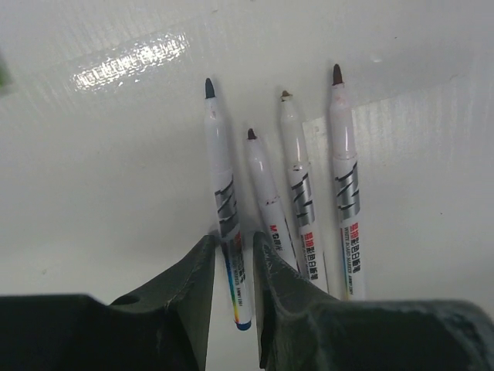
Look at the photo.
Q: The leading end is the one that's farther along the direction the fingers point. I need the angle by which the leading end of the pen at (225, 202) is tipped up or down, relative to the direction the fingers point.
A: 65 degrees up.
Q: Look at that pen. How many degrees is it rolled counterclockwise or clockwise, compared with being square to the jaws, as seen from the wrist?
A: 7 degrees counterclockwise.
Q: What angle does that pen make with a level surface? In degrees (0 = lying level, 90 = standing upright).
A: 7 degrees.
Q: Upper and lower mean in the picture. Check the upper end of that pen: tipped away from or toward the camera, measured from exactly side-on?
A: Toward.
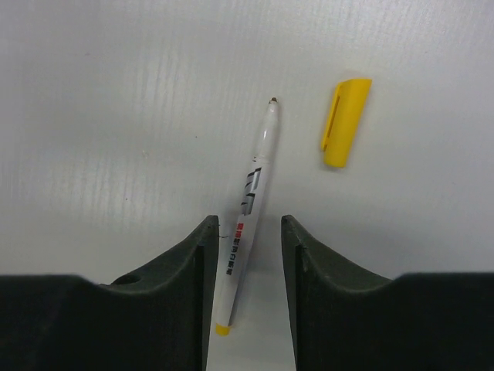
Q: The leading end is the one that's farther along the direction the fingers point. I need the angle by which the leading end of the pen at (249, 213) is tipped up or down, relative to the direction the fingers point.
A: 53 degrees up.
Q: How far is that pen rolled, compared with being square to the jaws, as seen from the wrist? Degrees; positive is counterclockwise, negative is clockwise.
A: -17
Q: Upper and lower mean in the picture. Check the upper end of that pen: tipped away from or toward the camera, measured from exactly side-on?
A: Toward.
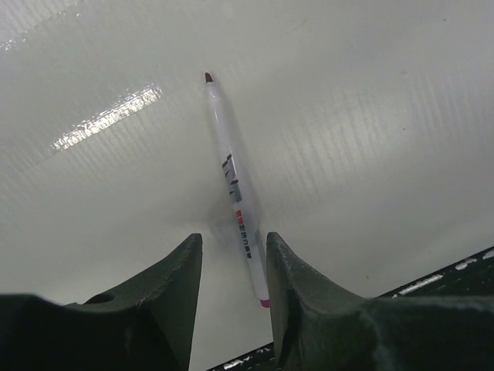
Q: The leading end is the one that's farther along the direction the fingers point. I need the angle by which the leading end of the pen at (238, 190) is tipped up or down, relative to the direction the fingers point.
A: 63 degrees up.
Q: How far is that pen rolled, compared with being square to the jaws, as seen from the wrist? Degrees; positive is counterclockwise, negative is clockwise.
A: 15
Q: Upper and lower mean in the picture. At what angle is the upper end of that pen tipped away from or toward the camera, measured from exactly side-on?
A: 24 degrees toward.
